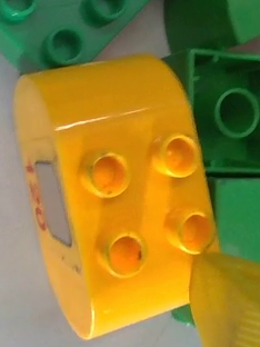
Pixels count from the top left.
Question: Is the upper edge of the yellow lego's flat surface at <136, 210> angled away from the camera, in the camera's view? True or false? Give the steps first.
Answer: Normal (right, down, forward): [0.39, 0.08, -0.92]
Result: false

